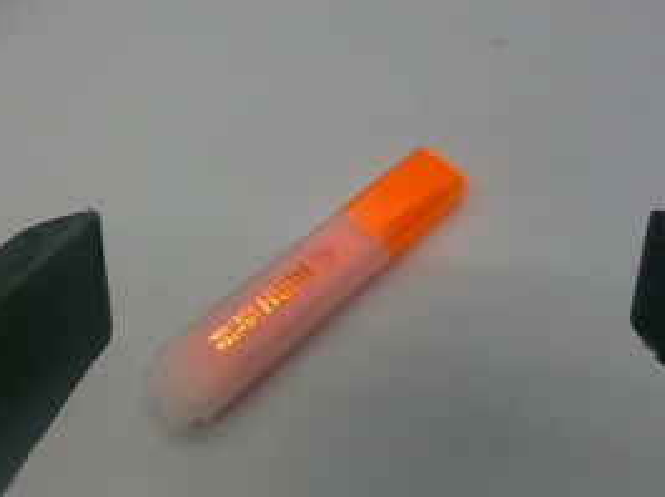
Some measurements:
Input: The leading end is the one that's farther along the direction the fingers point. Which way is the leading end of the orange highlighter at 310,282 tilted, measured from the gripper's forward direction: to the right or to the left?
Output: To the right
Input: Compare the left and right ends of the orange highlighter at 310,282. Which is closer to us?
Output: The left end
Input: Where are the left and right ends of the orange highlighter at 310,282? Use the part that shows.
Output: 159,409 and 450,163
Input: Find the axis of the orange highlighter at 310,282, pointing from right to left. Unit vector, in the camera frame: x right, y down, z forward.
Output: [-0.73, 0.61, -0.31]
